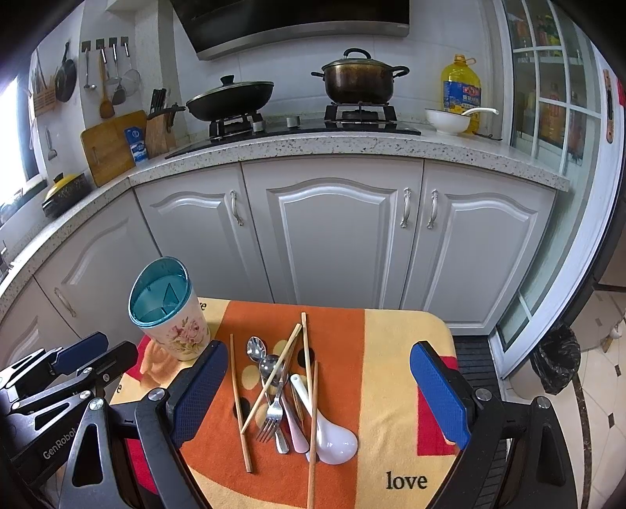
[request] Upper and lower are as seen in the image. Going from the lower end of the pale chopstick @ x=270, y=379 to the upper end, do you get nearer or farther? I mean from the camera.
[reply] farther
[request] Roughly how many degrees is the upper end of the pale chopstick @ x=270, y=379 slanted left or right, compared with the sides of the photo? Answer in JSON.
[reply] {"direction": "right", "degrees": 28}
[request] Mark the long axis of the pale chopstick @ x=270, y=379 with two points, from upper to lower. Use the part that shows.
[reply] x=300, y=323 and x=240, y=433
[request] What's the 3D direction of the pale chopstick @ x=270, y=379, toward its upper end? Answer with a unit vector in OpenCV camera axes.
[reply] x=0.38, y=-0.59, z=0.71
